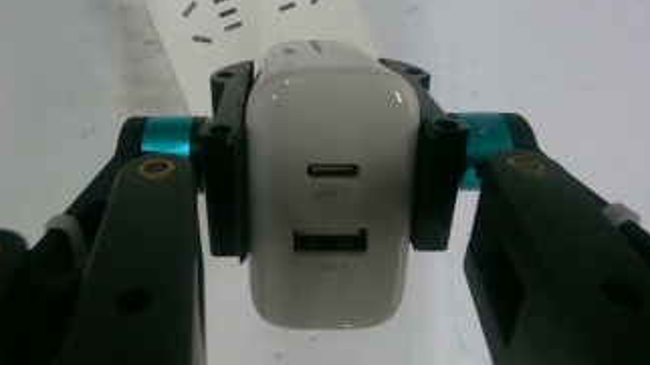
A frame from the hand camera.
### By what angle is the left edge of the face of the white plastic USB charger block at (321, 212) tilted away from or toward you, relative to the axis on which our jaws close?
0°

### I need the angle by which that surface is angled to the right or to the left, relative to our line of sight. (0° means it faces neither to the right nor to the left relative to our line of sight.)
6° right

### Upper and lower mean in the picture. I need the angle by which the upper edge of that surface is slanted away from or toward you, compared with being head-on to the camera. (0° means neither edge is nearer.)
29° toward

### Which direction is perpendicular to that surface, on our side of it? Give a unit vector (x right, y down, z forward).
[0.09, 0.42, -0.90]

